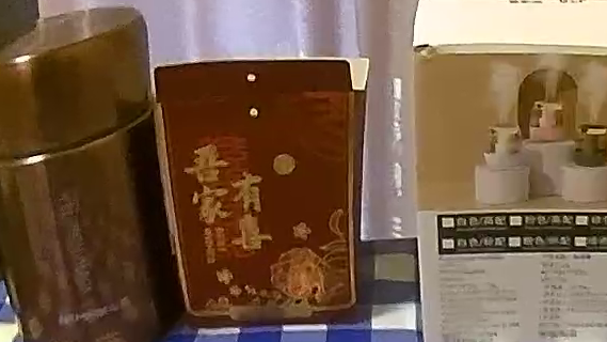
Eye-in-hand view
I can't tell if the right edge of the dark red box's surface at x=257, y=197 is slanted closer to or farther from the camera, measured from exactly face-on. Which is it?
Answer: Closer.
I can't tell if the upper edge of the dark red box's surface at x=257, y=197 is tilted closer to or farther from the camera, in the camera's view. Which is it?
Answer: Closer.
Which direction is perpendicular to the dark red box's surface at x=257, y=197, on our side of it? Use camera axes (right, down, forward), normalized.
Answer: (-0.09, 0.40, -0.91)
